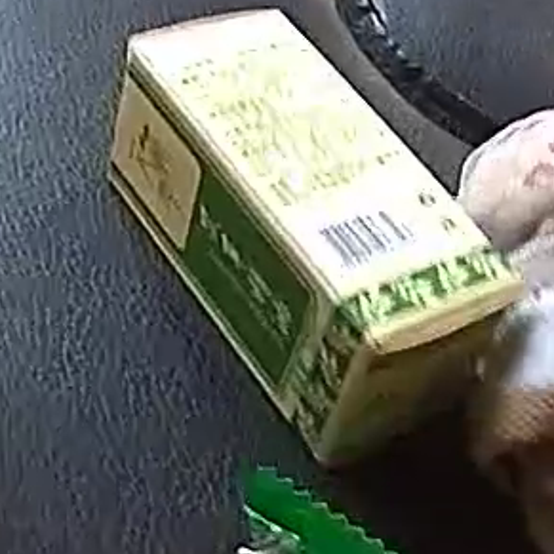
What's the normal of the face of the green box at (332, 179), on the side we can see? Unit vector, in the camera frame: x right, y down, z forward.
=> x=0.19, y=-0.64, z=-0.75
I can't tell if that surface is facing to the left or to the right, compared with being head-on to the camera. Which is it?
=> right
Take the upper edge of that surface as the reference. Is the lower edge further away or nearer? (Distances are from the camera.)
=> nearer
